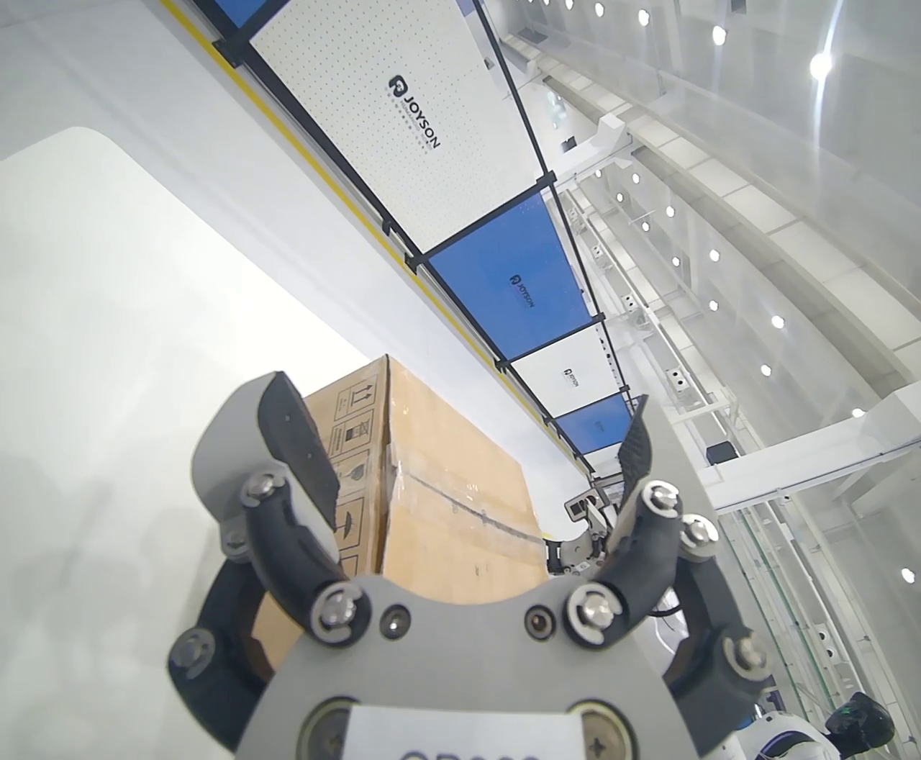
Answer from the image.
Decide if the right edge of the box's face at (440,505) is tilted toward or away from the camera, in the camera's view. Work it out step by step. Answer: Normal (right, down, forward): [0.85, -0.37, -0.37]
Result: Away from the camera.
